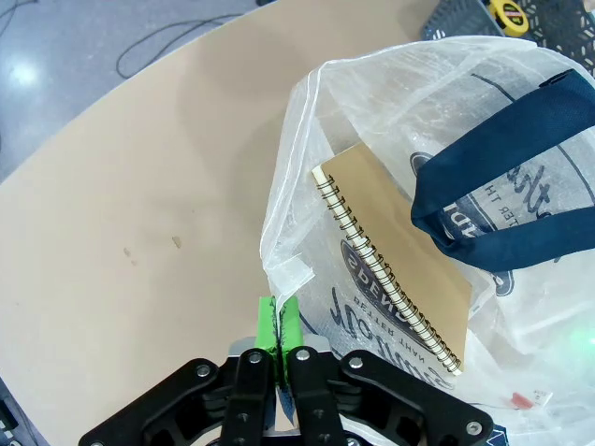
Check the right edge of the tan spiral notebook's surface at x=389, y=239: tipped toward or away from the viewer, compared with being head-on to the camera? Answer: Away
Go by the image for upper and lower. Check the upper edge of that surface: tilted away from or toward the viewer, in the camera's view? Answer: Away
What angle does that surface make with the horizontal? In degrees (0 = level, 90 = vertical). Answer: 31°
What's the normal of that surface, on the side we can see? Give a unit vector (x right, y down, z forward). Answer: x=0.49, y=-0.27, z=-0.83
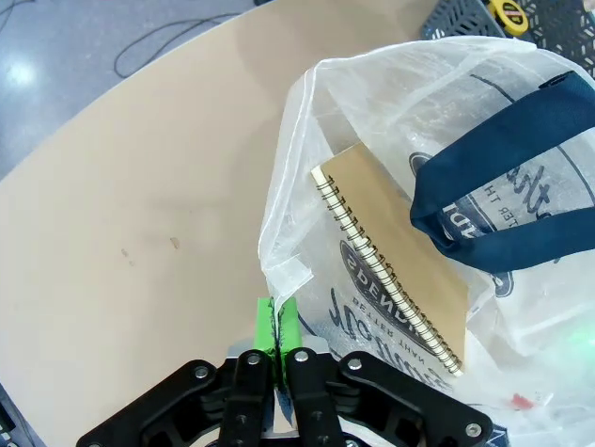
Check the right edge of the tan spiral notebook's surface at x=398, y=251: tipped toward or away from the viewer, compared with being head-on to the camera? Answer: Away
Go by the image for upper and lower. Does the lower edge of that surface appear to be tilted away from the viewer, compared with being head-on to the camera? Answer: No
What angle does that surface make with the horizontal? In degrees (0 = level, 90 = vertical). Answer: 24°
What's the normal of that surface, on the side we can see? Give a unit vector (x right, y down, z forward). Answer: x=0.40, y=-0.22, z=-0.89
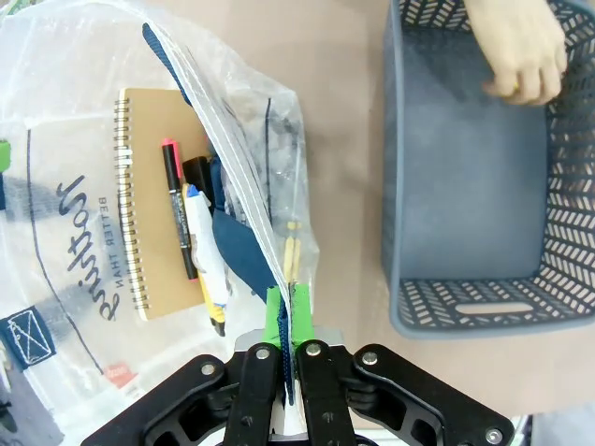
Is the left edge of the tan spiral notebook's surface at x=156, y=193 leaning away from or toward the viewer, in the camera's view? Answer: Toward
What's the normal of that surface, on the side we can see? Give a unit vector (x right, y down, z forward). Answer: x=0.67, y=0.04, z=-0.74
